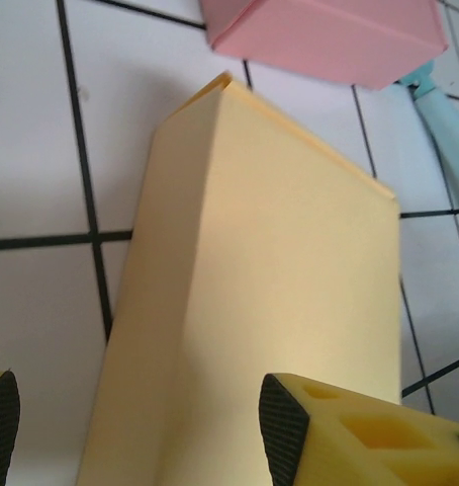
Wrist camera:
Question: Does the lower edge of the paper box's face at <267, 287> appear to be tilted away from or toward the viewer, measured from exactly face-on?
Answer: Toward the viewer.

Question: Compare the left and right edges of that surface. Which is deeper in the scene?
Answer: The right edge.

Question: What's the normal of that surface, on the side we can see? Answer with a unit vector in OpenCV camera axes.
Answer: (0.67, -0.18, -0.72)

